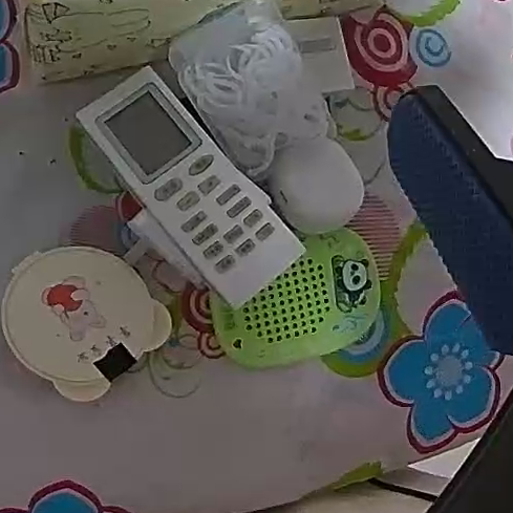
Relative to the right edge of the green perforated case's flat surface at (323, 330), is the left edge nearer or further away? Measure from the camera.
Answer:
Nearer
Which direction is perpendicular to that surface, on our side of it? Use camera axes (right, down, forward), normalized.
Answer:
x=0.26, y=-0.08, z=-0.96
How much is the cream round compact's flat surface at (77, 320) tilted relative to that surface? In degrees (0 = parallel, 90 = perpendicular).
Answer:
0°
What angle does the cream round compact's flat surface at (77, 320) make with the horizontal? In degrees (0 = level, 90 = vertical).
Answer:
1°
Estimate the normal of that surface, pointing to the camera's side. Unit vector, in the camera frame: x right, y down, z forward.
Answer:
x=0.27, y=-0.09, z=-0.96
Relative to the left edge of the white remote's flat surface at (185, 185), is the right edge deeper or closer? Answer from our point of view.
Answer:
Deeper
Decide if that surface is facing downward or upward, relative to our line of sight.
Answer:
Up
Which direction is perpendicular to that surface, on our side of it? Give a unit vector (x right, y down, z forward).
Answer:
x=0.25, y=-0.09, z=-0.96
